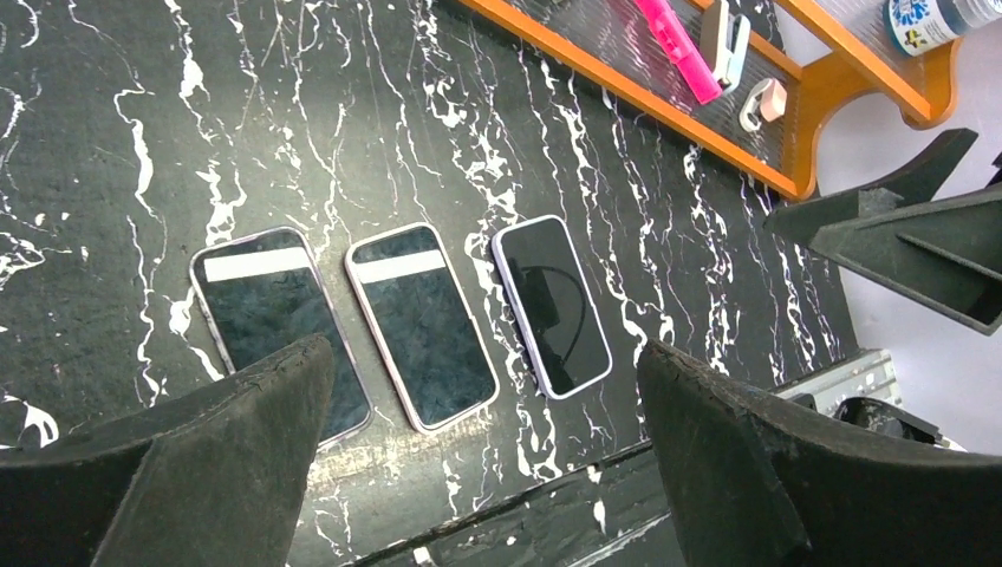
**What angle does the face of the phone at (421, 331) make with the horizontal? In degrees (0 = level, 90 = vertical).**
0 degrees.

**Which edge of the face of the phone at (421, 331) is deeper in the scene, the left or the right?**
Right.

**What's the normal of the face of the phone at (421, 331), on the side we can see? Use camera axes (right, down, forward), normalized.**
x=0.48, y=-0.14, z=-0.86

